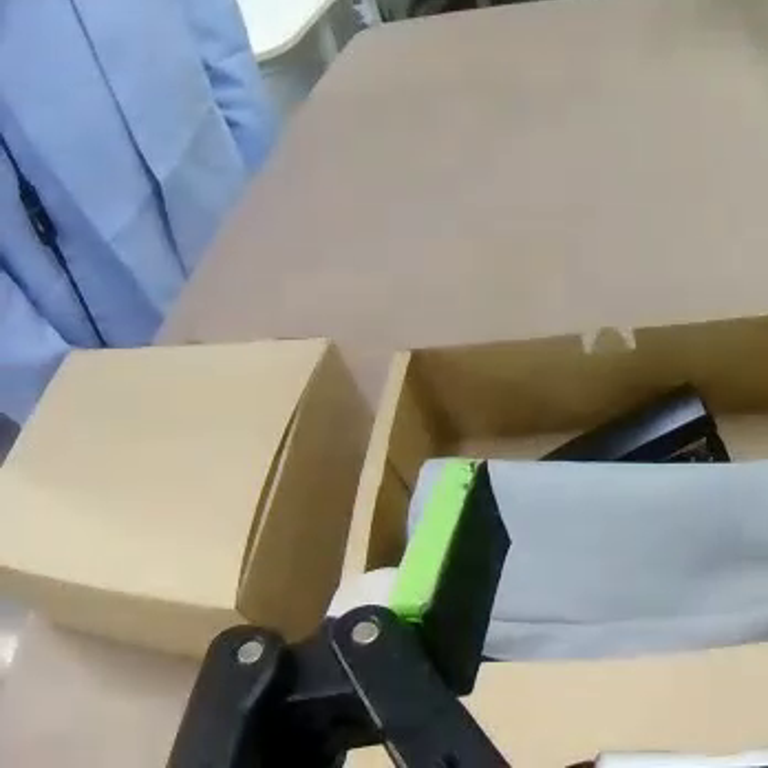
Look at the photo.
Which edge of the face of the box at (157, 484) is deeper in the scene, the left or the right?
Left

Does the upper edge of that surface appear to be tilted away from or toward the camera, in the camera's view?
Away

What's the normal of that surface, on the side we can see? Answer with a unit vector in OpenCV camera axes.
x=-0.26, y=-0.66, z=-0.71

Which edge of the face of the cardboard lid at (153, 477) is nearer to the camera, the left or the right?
Right

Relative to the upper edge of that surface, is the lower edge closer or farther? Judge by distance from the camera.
Closer

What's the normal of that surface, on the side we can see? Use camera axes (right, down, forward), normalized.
x=-0.26, y=-0.66, z=-0.70

